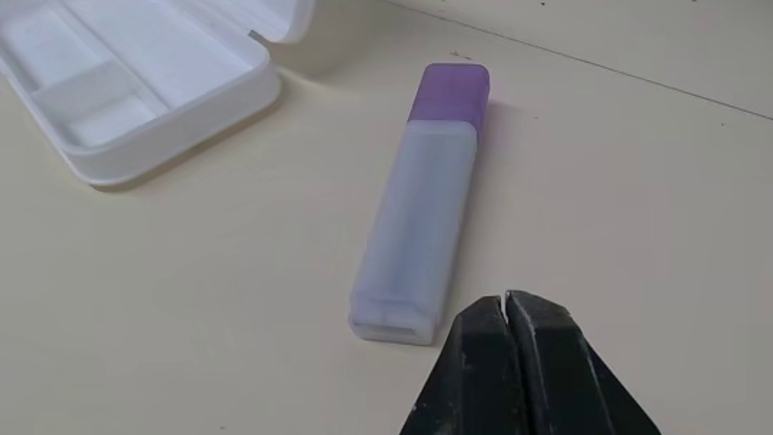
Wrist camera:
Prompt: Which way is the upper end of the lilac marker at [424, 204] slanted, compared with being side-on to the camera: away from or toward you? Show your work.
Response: Ends: upper [464, 60]; lower [386, 344]
Axis, lower to upper (right, down, forward): [0.25, -0.78, 0.57]
Result: away from me

